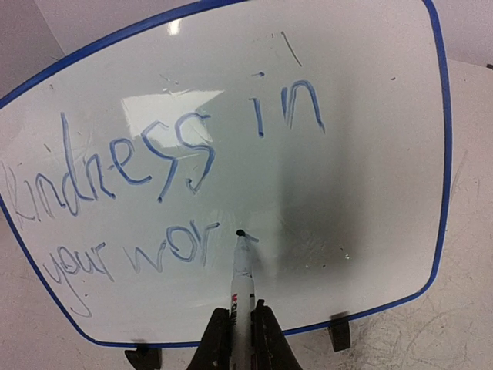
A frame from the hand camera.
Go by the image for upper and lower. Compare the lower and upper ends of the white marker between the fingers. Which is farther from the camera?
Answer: The upper end.
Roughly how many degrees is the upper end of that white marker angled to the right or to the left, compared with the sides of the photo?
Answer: 0 degrees.
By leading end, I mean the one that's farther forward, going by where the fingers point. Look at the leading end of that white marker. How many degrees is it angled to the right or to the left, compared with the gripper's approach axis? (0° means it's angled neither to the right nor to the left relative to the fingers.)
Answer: 1 degree to the right.
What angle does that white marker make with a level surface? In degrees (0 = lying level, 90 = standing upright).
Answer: 36 degrees.
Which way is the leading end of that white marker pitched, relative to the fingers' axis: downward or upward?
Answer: Downward.
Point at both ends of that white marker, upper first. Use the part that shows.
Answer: (x=242, y=230) and (x=241, y=369)
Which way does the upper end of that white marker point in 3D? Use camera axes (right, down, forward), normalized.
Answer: x=-0.01, y=-0.31, z=0.95
